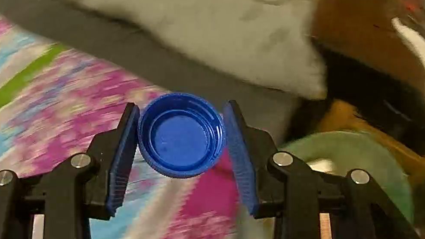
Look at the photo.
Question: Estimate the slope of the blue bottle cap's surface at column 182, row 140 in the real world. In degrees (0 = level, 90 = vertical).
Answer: 19°

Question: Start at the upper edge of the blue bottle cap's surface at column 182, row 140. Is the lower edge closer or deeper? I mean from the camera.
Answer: closer

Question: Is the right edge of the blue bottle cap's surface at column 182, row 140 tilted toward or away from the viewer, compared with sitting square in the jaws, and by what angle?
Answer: toward the viewer by 1°

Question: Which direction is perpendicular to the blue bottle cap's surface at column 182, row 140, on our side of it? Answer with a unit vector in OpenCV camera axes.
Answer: (0.10, -0.27, -0.96)

